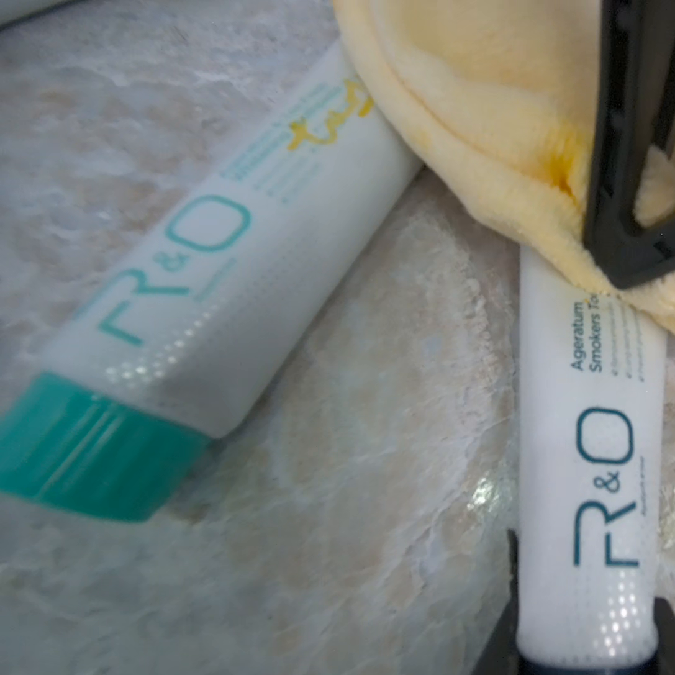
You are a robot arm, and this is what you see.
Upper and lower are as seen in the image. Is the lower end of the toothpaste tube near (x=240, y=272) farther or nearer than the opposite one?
Nearer

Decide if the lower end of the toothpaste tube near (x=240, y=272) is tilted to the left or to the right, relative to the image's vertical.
Left

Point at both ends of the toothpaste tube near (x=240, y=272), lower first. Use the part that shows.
(x=66, y=510) and (x=379, y=83)

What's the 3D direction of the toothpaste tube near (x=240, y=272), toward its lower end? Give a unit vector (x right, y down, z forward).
[-0.46, 0.85, -0.27]

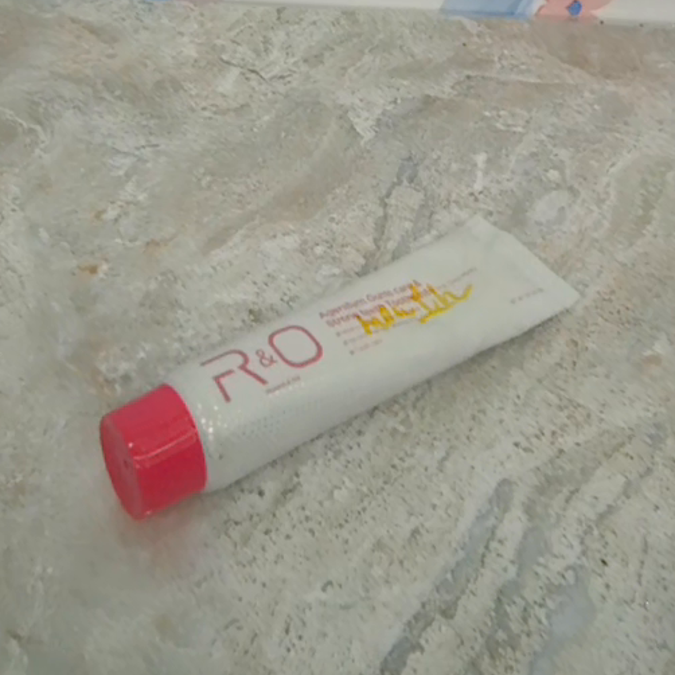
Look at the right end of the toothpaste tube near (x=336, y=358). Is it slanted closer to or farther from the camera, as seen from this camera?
Farther

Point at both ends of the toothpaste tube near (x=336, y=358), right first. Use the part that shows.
(x=550, y=239) and (x=112, y=482)

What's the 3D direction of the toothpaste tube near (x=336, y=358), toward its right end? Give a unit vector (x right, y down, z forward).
[0.76, -0.37, 0.54]

